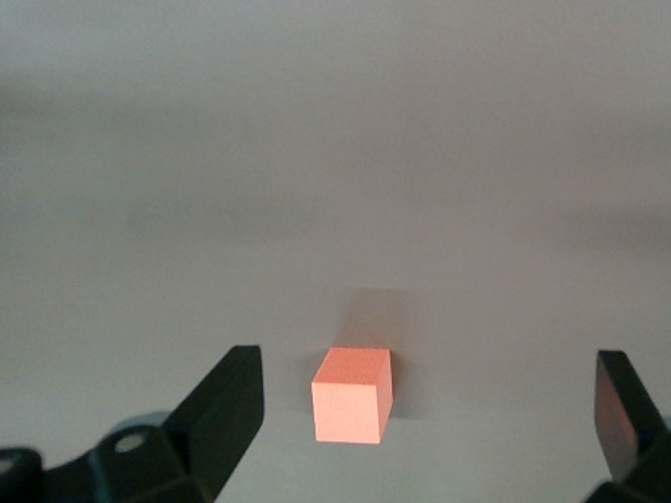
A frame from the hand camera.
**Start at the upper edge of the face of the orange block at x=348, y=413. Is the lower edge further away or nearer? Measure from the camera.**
further away

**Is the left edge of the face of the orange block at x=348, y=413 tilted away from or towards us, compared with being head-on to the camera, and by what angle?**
17° away

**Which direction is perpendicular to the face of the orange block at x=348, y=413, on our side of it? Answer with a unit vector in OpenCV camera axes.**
[-0.28, 0.37, -0.89]

